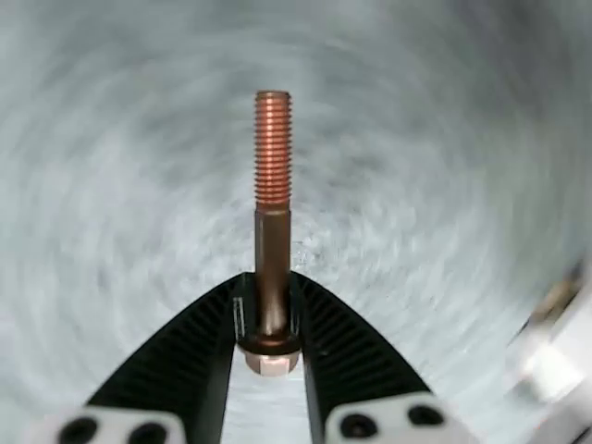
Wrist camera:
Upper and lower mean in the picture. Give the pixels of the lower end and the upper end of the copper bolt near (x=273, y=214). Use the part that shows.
(x=272, y=337) and (x=274, y=91)
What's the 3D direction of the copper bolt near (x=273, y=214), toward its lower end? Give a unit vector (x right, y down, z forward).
[-0.02, 0.97, 0.23]
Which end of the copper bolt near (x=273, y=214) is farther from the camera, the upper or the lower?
lower
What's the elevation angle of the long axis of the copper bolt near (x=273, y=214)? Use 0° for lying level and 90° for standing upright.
15 deg
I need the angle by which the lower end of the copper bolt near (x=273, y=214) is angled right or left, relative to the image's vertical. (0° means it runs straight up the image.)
0 deg
